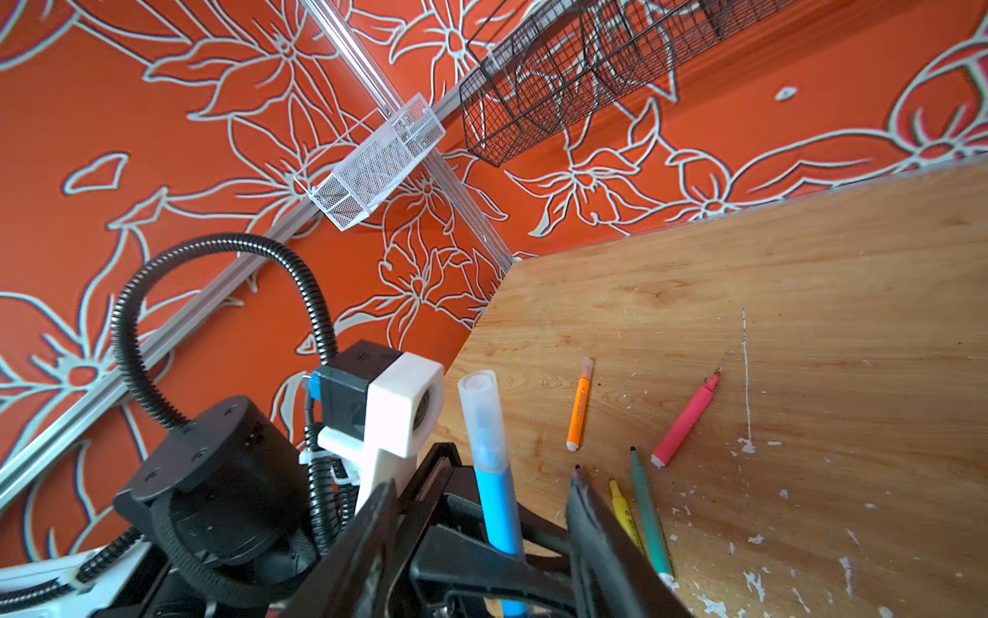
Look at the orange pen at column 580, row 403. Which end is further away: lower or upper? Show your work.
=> Ends: upper column 589, row 357; lower column 571, row 451
Axis, lower to upper (right, down, forward): x=0.33, y=-0.70, z=0.63
Result: The upper end.
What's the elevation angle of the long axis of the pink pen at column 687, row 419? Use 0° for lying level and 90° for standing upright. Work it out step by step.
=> Ends: upper column 720, row 372; lower column 654, row 465
Axis, lower to upper (right, down, forward): x=0.68, y=-0.71, z=0.19
Up: x=-0.58, y=-0.67, z=-0.46
Result: 1 deg.
